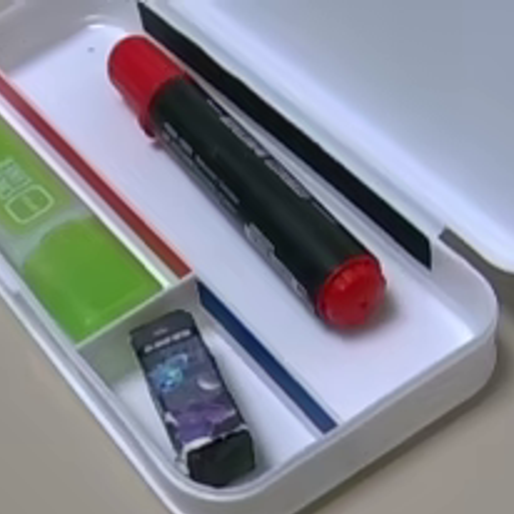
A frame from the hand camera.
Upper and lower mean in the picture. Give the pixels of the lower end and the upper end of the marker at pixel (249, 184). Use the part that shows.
(373, 315) and (117, 44)
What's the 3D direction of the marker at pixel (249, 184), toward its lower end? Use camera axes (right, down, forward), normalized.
(0.52, 0.55, -0.65)
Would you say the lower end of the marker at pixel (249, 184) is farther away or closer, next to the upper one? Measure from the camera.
closer
